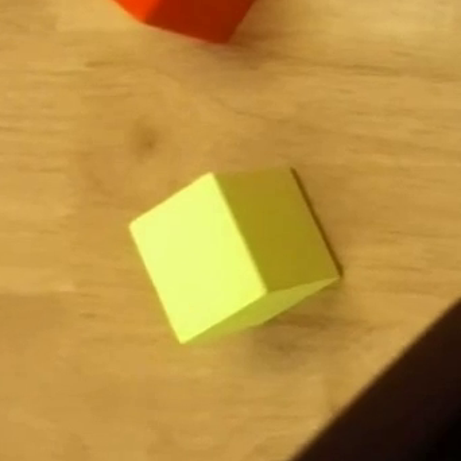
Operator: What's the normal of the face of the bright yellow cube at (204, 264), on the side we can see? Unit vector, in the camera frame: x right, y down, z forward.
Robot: [-0.57, 0.00, -0.82]
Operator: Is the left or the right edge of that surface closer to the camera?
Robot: the right edge
